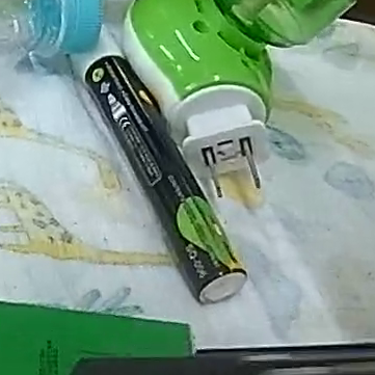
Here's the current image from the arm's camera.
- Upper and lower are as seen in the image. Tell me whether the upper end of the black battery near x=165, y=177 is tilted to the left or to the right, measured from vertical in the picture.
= left
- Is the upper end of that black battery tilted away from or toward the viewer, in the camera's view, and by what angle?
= 37° away
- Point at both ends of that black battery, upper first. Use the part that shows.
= x=98, y=58 and x=227, y=299
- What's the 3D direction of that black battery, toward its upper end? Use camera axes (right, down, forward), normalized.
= x=-0.39, y=-0.73, z=0.56
